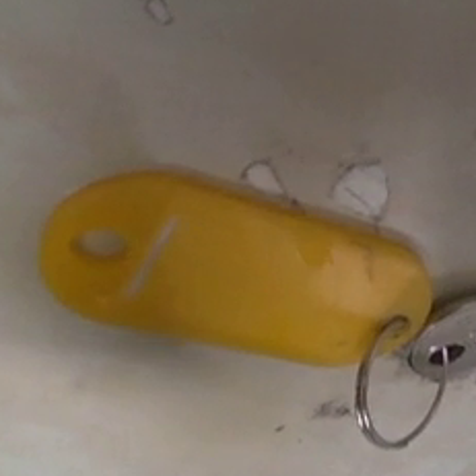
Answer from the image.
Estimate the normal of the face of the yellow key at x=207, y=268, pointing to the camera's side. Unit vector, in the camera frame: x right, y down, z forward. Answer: (0.14, 0.66, -0.74)
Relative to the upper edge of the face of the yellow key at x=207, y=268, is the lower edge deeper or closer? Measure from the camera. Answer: Deeper
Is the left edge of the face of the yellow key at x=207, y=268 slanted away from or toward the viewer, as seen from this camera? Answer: Toward
